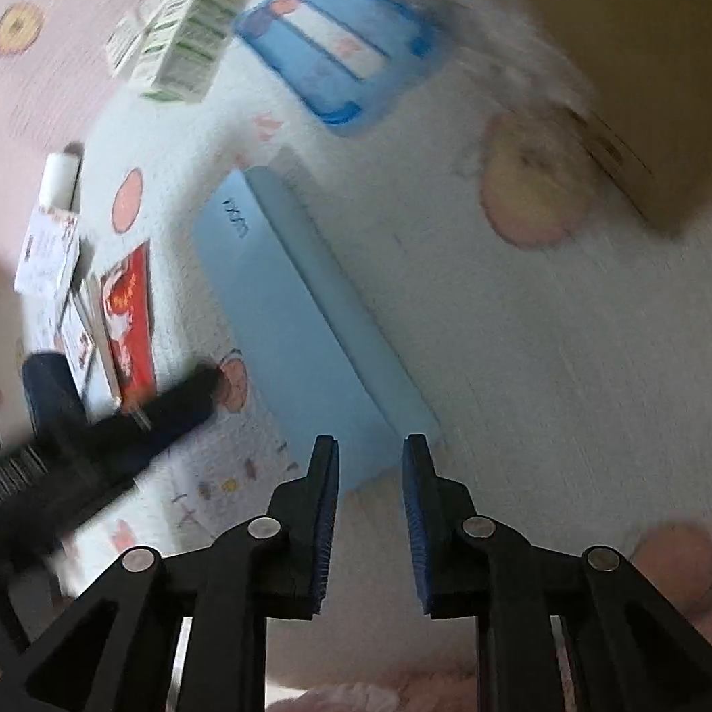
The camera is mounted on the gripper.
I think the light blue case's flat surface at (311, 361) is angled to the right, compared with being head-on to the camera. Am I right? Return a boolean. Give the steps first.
Normal (right, down, forward): (-0.52, 0.11, -0.85)
Result: False

